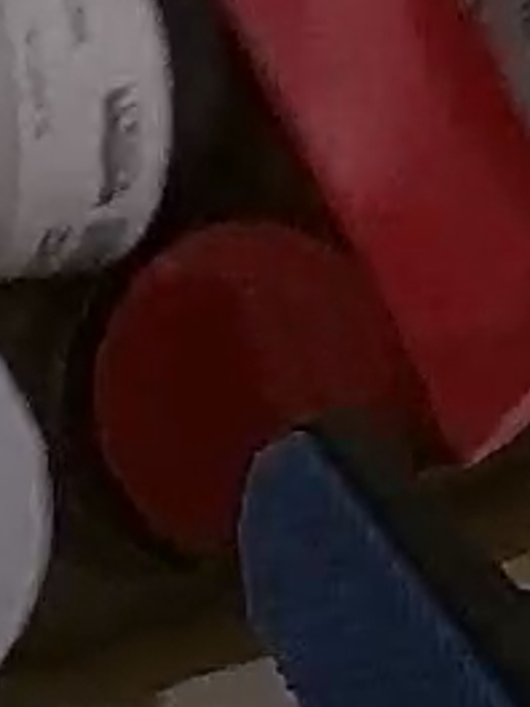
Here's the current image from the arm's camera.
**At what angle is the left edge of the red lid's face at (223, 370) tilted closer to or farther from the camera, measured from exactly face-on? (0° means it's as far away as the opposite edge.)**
29 degrees closer

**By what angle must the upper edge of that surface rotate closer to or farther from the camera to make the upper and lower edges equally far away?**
0 degrees

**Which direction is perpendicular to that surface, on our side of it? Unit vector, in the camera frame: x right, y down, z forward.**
x=0.51, y=-0.01, z=-0.86

